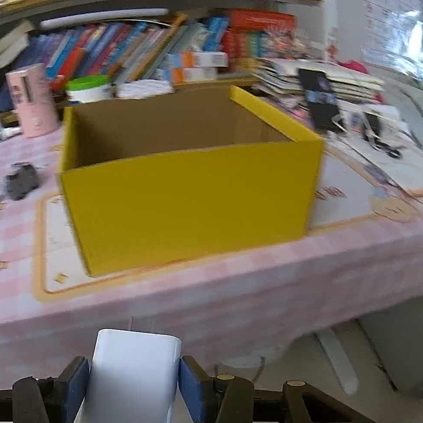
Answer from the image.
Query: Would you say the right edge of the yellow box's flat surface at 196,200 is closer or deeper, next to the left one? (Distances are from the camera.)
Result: deeper
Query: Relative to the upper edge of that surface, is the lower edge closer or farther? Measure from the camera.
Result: farther
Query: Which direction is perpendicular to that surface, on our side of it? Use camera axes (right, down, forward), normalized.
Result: [0.32, 0.57, -0.76]
